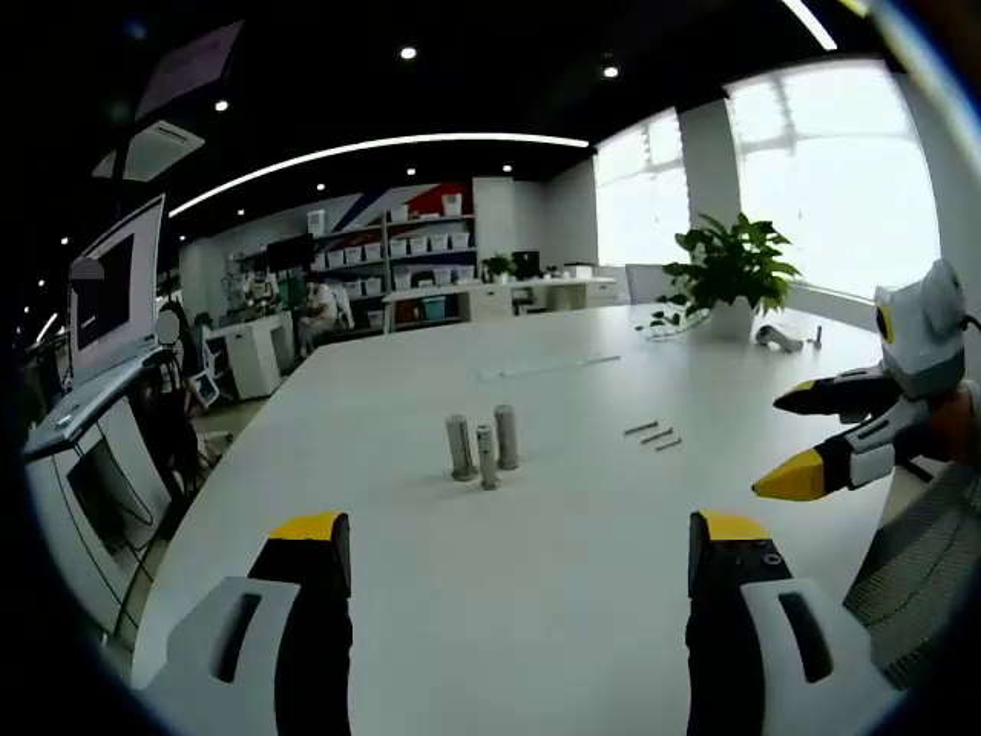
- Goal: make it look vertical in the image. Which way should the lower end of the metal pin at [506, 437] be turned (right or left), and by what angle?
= turn it left by 5°
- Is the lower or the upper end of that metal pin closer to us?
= the upper end
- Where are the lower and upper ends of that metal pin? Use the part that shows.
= [509, 470] and [504, 405]
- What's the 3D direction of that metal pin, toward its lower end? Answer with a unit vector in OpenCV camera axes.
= (0.08, 0.96, 0.28)
